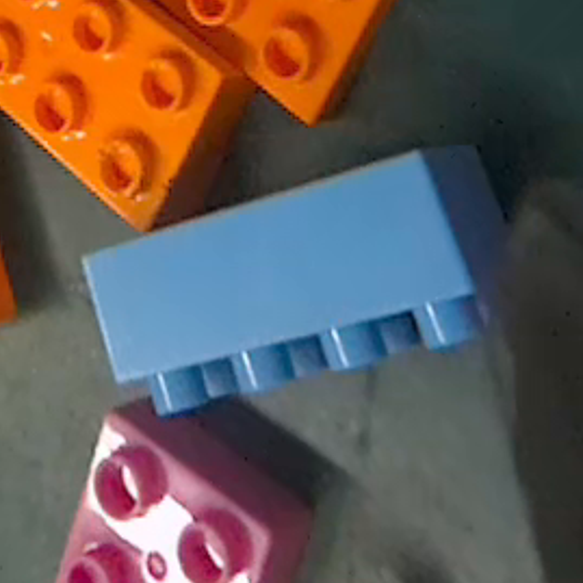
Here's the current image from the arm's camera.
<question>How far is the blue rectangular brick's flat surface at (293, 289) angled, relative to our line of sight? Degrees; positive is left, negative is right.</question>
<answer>20</answer>
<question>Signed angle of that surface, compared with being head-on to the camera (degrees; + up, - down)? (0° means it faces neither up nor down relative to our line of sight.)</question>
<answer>-8</answer>
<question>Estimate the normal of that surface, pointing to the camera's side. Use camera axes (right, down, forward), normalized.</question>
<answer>x=-0.34, y=0.13, z=-0.93</answer>
